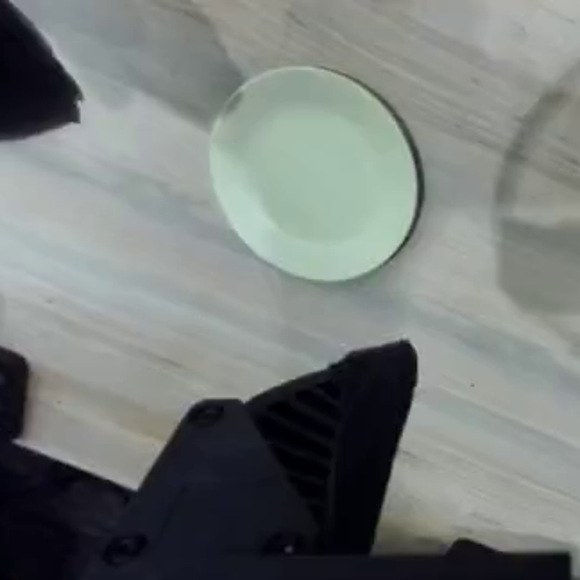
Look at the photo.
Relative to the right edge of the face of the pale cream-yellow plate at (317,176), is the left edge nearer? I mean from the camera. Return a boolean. false
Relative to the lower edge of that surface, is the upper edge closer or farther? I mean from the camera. closer
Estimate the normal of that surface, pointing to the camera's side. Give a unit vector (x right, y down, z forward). (-0.47, 0.29, -0.84)
